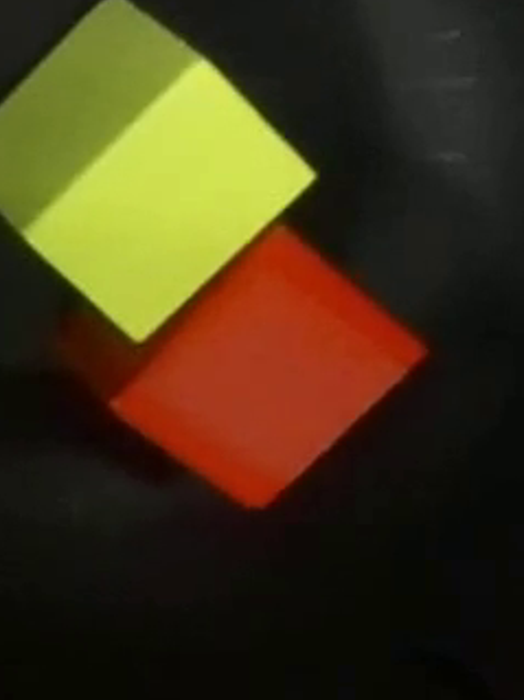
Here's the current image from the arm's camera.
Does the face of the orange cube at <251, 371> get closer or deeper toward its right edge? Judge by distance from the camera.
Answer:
deeper
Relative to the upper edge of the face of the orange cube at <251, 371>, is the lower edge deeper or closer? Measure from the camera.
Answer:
deeper
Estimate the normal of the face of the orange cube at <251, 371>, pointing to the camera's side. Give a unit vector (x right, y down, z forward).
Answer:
[0.33, 0.44, -0.84]
